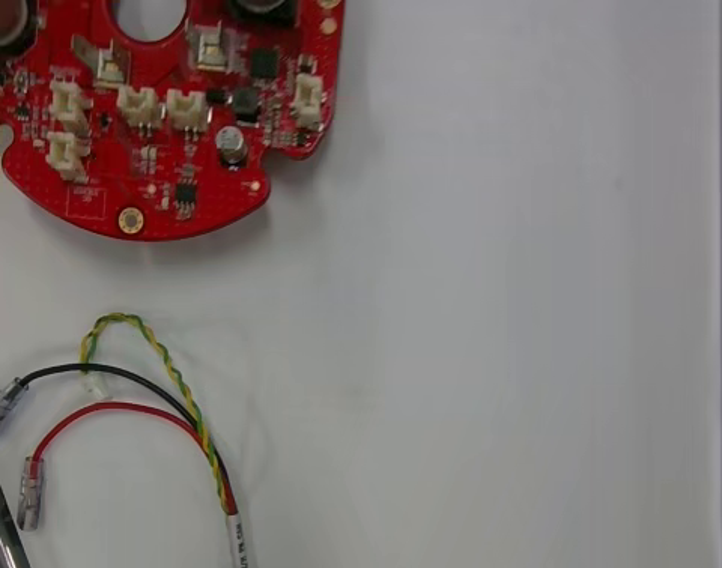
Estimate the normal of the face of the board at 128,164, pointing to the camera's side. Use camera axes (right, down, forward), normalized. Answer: x=-0.02, y=-0.21, z=-0.98
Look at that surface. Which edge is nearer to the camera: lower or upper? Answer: the lower edge
